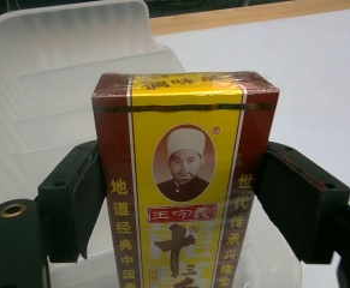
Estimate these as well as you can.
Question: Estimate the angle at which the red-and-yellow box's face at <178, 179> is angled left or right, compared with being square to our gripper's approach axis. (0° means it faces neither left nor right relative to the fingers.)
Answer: Right by 2 degrees

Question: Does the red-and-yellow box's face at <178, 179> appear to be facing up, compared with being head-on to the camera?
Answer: No

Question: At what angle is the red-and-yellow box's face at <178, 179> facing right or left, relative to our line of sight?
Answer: Right by 7 degrees

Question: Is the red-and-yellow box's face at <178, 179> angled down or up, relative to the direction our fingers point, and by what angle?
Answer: Down by 7 degrees

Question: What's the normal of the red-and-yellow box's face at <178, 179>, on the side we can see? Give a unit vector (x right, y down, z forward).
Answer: [0.10, 0.41, -0.91]

